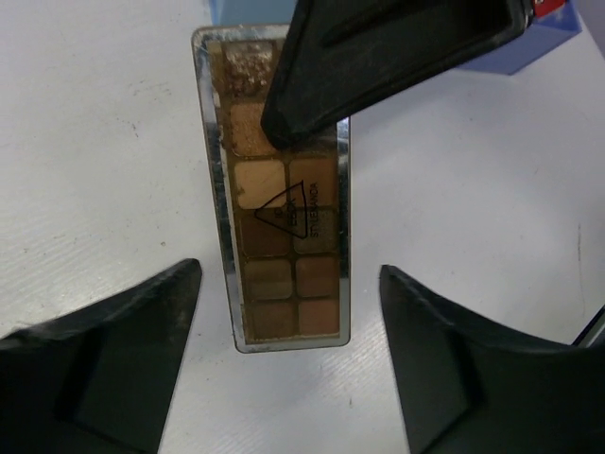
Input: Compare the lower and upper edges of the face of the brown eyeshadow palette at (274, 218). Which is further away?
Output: Lower.
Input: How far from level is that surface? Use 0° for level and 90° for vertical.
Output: 33°.
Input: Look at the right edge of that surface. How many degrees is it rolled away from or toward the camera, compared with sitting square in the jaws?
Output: Away by 3°.
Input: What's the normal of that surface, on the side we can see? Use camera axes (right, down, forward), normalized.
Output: [0.05, 0.29, -0.96]
